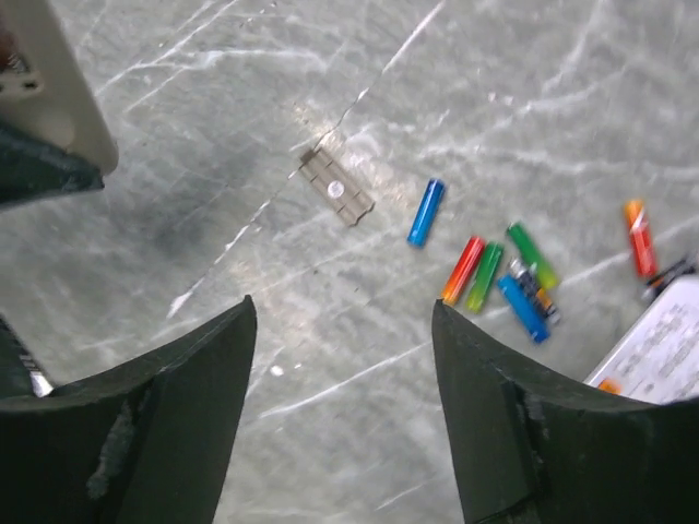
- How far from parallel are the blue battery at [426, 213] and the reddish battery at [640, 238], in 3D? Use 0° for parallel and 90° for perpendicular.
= 29 deg
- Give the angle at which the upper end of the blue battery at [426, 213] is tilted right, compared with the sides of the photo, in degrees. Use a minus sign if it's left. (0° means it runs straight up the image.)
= 21
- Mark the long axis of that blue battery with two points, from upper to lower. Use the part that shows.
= [439, 179] and [414, 245]
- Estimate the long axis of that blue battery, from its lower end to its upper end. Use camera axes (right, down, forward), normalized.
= [0.37, -0.93, 0.04]
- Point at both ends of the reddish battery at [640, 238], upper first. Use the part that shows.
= [632, 200] and [649, 277]
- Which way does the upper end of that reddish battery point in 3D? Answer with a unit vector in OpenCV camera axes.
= [-0.11, -0.98, 0.15]
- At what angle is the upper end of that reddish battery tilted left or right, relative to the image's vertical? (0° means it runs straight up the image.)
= 12 deg left
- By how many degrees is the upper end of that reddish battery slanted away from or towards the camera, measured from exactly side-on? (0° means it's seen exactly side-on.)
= 6 deg away from the camera
